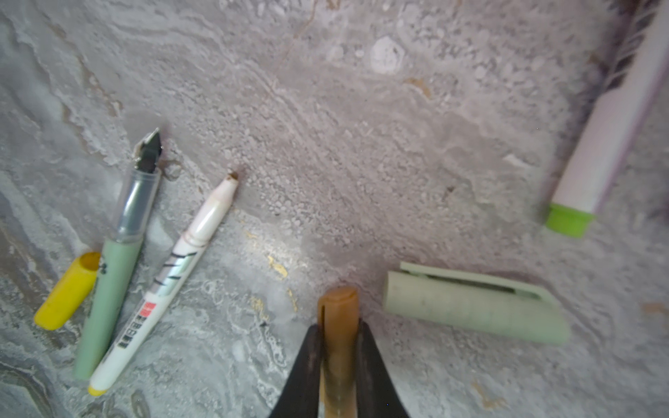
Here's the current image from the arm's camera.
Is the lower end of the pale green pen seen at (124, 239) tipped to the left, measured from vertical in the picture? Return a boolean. True
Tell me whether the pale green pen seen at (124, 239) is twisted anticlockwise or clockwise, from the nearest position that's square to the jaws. Clockwise.
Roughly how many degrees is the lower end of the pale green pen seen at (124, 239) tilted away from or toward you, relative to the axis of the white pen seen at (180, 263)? Toward me by 7°.
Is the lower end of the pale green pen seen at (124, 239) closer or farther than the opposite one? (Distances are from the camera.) Farther.
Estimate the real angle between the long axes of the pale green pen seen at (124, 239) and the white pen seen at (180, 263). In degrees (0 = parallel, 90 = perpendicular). 11°.
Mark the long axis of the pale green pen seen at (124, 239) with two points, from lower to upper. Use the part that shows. (82, 380) and (158, 128)
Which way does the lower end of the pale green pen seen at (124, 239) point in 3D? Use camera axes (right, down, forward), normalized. [-0.46, 0.85, 0.24]
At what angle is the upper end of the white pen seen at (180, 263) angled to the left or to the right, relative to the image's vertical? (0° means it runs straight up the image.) To the right by 33°.
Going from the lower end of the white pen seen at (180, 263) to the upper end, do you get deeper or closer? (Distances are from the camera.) Closer.
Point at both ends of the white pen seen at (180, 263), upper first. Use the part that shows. (237, 175) and (94, 395)
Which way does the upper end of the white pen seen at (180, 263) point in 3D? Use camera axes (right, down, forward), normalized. [0.63, -0.74, -0.23]
